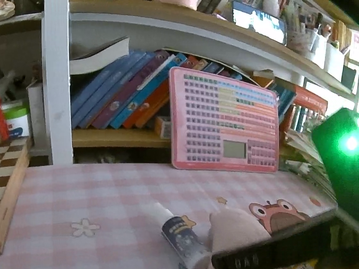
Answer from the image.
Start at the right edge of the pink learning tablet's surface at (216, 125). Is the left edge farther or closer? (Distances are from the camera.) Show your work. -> Normal (right, down, forward): [0.43, -0.07, -0.90]
Result: closer
